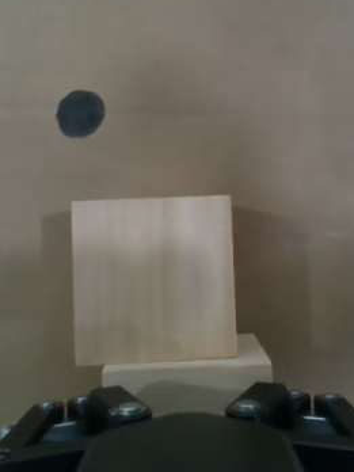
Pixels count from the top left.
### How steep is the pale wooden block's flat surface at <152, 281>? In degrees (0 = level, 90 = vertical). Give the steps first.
Normal (right, down, forward): x=-0.02, y=-0.09, z=-1.00
Up: x=0.02, y=0.01, z=-1.00
Result: 6 degrees

